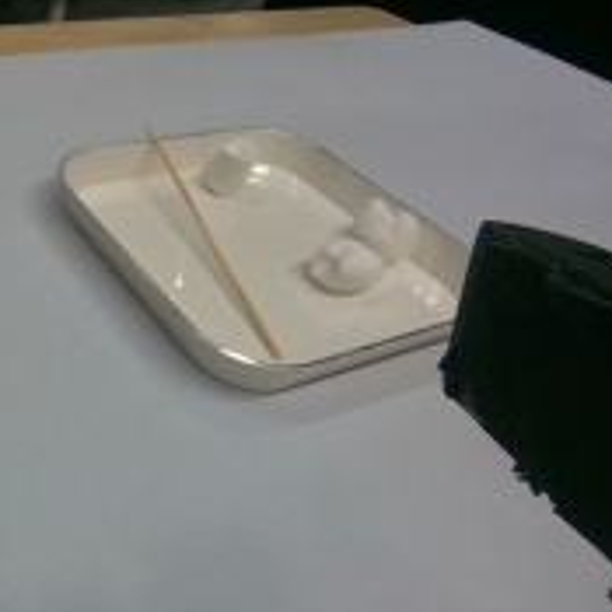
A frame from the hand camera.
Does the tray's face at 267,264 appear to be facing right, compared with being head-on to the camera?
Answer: Yep.
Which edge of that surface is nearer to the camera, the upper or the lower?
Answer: Lower.
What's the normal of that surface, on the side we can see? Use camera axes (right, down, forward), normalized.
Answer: (0.33, -0.75, -0.58)
